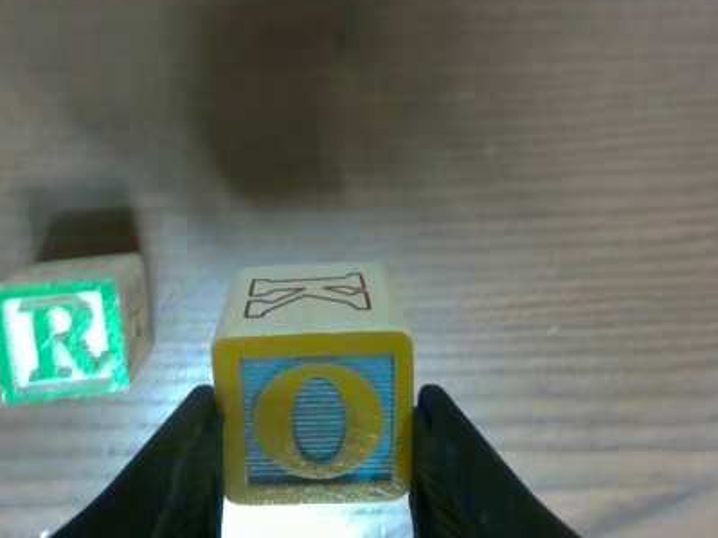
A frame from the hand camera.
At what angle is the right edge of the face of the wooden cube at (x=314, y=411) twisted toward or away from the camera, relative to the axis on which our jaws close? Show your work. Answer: Normal (right, down, forward): [0.02, 0.15, -0.99]
Line between the fingertips: [1.00, 0.01, 0.09]
Result: toward by 4°
